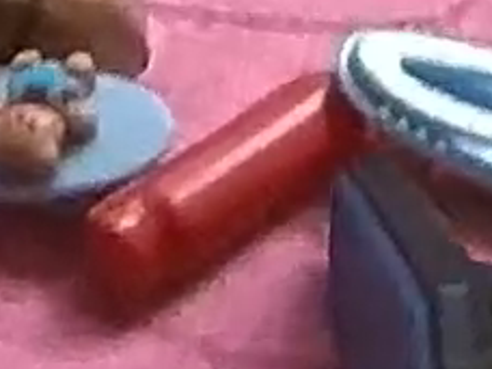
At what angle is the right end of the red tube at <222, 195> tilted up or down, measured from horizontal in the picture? 35 degrees up
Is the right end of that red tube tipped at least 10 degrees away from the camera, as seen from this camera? yes
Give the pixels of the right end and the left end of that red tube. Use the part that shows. <351, 104> and <91, 283>
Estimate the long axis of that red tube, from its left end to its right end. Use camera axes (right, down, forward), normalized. x=0.72, y=-0.50, z=0.48
